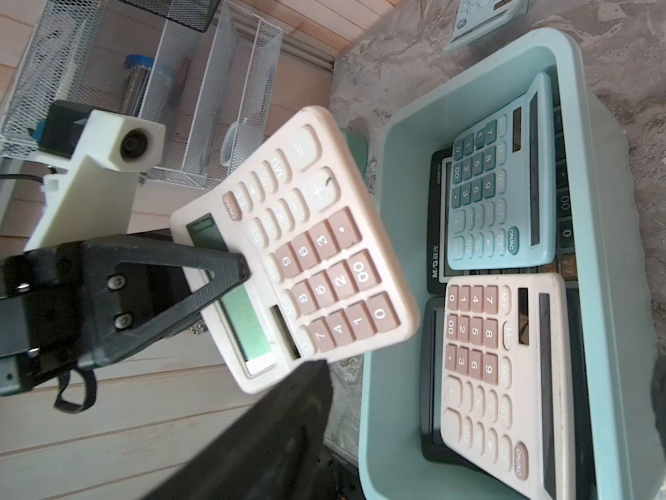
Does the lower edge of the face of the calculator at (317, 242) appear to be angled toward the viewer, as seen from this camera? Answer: No
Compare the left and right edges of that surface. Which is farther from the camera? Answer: The left edge
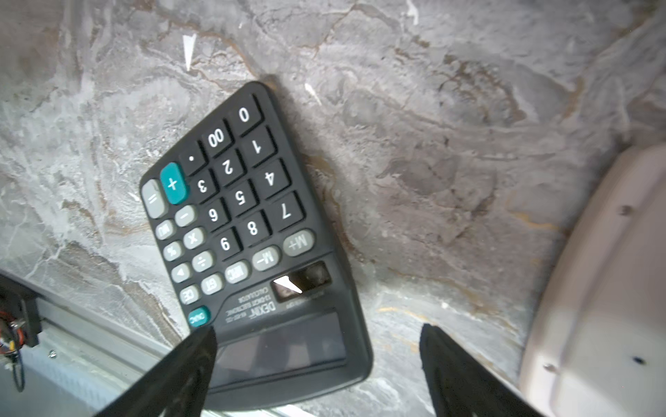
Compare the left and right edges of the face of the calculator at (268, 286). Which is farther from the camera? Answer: The left edge
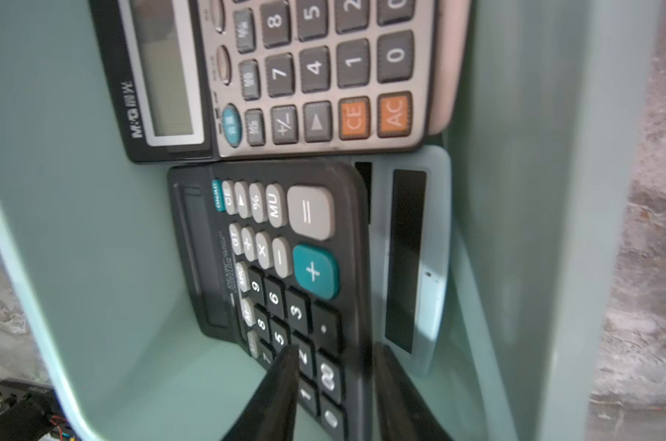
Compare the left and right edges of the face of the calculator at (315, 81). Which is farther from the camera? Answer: The left edge
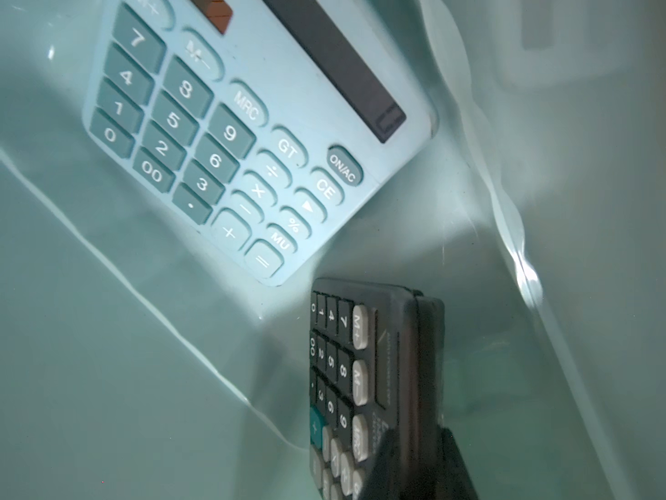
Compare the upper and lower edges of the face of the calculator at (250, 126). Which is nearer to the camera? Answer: The upper edge
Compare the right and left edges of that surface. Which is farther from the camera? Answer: The left edge
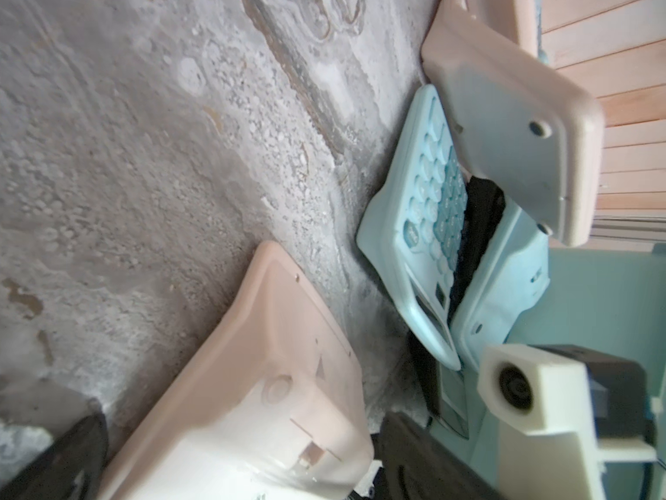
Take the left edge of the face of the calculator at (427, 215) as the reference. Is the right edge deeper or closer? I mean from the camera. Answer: Deeper
